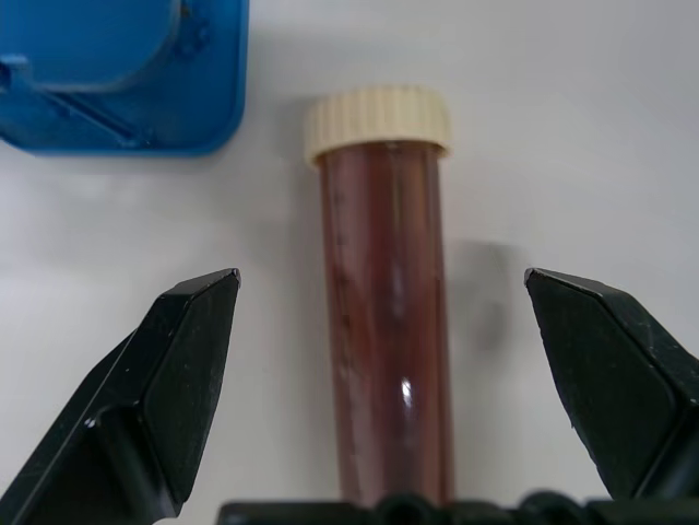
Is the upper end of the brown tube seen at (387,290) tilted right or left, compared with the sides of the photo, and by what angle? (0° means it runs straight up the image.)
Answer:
left by 3 degrees
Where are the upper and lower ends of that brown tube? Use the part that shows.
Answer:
(376,86) and (398,505)
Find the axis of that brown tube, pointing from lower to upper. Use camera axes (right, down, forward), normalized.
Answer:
[-0.05, -1.00, 0.01]
